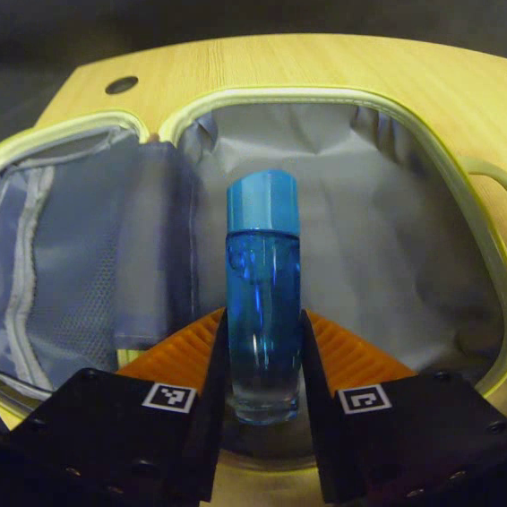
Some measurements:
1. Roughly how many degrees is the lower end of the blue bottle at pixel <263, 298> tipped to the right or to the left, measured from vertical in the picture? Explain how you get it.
Ends: lower <265, 424>; upper <263, 170>
Result: 0°
